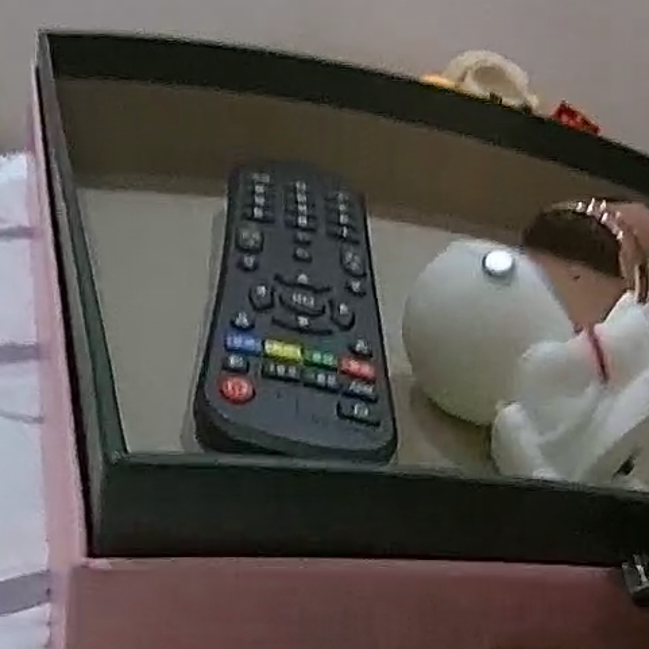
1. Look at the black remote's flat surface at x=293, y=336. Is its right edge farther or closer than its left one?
Farther.
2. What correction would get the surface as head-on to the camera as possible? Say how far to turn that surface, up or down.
Turn it down by 55°.
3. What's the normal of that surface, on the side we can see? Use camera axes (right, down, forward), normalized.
(0.23, -0.81, -0.54)
